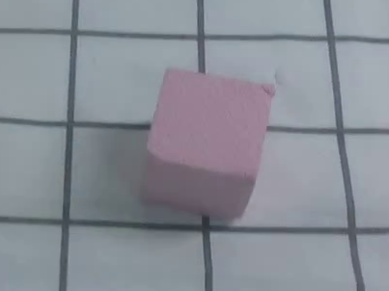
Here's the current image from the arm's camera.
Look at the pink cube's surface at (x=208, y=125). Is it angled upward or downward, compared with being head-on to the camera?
Up

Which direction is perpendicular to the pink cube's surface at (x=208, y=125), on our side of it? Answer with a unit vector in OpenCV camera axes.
x=0.11, y=-0.47, z=-0.87

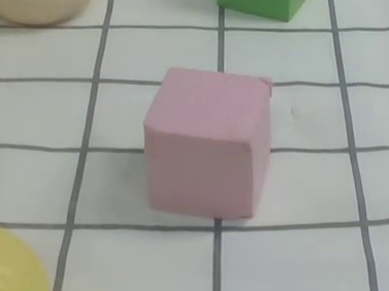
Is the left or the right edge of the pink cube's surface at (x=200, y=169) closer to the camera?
Right

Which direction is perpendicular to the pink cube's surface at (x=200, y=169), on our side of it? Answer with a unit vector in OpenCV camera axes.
x=-0.21, y=0.60, z=-0.77

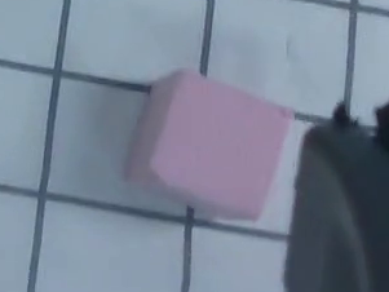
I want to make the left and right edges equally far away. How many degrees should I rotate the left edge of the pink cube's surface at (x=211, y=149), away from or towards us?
Turn it 17 degrees away from us

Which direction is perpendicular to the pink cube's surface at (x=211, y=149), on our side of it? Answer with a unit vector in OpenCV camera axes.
x=0.27, y=-0.04, z=-0.96

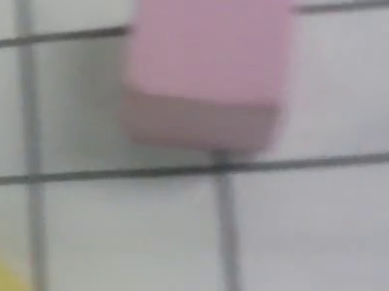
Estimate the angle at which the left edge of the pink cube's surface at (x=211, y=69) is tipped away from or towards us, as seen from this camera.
4 degrees towards

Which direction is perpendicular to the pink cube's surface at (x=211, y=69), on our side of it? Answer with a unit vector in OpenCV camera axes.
x=0.06, y=-0.30, z=-0.95

